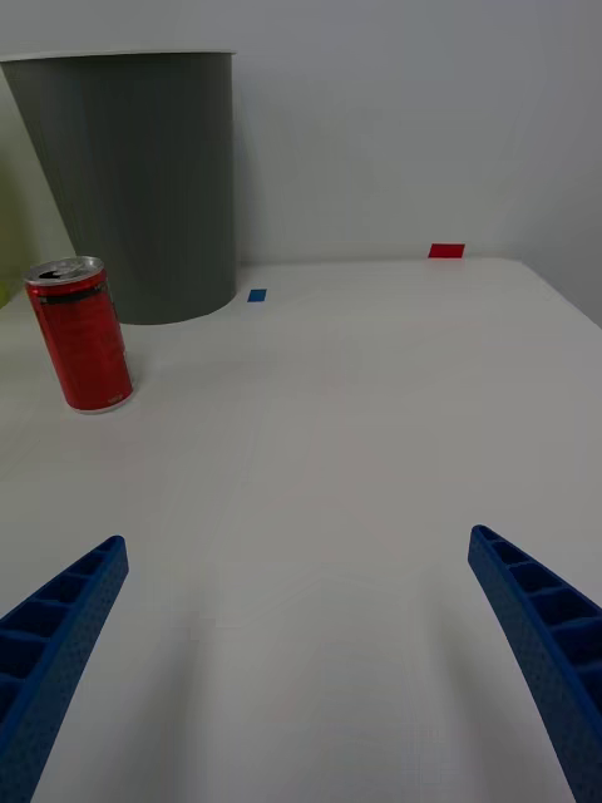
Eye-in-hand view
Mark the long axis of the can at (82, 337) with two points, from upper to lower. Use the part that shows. (59, 259) and (104, 411)
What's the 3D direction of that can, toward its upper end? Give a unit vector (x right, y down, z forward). (-0.02, -0.82, -0.58)
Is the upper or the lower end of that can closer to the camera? upper
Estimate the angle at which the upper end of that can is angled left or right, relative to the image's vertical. 17 deg left
